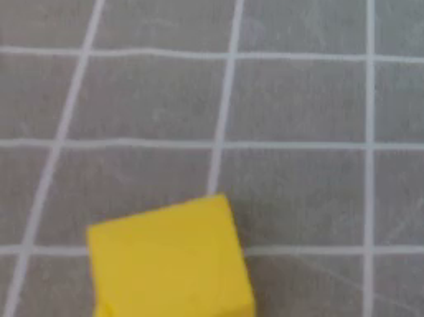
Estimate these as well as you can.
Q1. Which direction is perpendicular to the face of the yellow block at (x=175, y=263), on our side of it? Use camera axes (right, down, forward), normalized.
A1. (-0.03, -0.60, -0.80)

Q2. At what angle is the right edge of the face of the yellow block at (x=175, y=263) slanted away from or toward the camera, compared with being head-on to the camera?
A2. 4° toward the camera.

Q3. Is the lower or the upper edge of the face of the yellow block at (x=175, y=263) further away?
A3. The upper edge.

